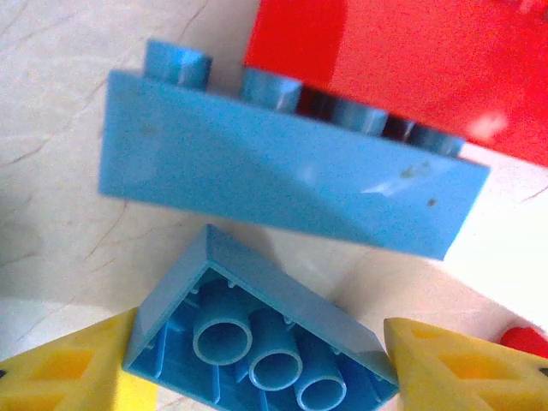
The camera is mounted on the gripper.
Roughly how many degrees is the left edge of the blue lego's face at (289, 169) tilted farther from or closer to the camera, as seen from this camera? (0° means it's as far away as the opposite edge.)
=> 9 deg closer to the camera.
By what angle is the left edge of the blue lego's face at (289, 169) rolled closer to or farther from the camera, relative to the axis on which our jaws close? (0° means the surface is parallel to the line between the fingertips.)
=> 5 deg closer to the camera.
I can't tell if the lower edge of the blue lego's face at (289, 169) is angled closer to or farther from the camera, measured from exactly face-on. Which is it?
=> Farther from the camera.
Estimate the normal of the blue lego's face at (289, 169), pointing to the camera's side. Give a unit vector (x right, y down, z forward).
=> [0.11, 0.38, -0.92]
